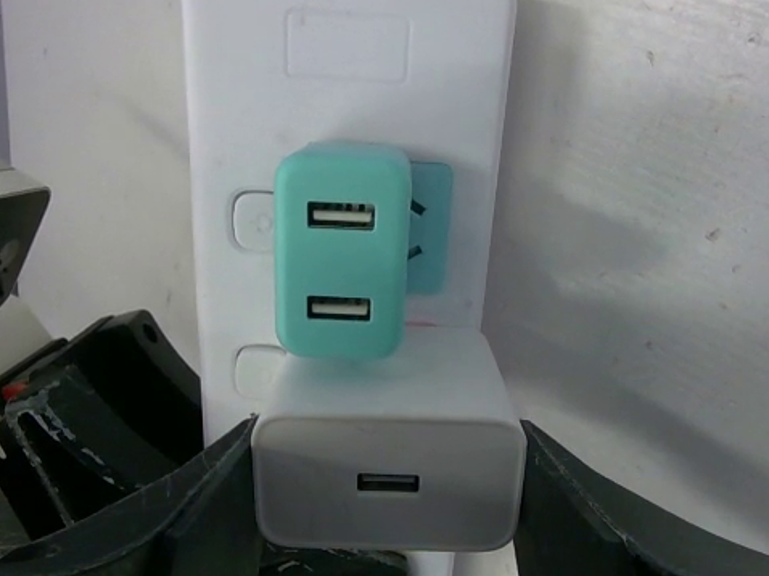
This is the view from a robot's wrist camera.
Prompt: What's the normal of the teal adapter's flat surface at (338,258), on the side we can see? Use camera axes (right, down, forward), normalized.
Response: x=-0.01, y=0.22, z=-0.98

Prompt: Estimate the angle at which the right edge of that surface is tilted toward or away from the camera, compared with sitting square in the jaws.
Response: 1° away.

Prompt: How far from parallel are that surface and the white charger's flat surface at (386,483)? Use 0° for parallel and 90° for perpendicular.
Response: 3°.

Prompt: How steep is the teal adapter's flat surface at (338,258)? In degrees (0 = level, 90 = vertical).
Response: 45°.

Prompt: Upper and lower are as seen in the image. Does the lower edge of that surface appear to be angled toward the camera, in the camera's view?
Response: Nope.

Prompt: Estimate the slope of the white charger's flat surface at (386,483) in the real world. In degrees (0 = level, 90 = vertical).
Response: 44°.

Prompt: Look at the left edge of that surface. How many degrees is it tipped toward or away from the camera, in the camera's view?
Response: 2° away.

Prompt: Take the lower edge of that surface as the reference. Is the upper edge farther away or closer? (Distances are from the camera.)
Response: Closer.

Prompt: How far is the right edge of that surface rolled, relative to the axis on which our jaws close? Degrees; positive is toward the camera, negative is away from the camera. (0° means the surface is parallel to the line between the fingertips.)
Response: 1

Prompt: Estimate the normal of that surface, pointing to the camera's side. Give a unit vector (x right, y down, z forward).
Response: x=-0.03, y=0.17, z=-0.99

